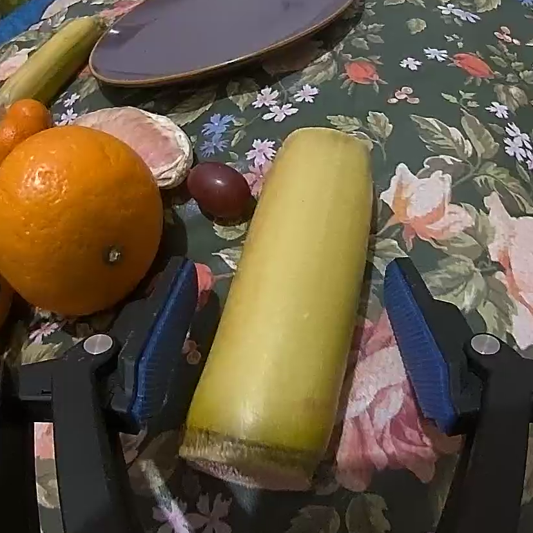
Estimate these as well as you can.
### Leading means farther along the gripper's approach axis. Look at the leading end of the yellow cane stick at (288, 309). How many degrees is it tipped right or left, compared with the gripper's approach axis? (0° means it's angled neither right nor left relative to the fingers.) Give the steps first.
Ends: upper (325, 127); lower (248, 487)
Axis, lower to upper (right, down, forward): (0.22, -0.87, 0.45)
Fingers: (0.05, -0.48, 0.88)
Result: 13° right

